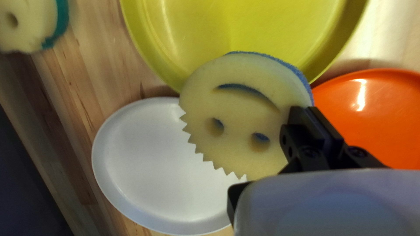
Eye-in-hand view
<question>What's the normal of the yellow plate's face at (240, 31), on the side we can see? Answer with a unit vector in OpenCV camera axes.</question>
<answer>[-0.09, 0.42, -0.90]</answer>
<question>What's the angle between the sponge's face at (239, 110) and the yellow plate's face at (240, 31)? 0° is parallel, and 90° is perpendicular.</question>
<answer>15 degrees</answer>
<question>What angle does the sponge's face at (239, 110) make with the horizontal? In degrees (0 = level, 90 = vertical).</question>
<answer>14 degrees</answer>
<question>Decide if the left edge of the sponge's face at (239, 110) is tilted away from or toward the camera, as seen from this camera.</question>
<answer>Away</answer>
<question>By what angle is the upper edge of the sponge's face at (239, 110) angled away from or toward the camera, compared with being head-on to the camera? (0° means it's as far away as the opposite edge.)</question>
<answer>Toward by 26 degrees</answer>
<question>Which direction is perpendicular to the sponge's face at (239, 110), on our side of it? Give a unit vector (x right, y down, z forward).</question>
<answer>[-0.33, 0.45, -0.83]</answer>
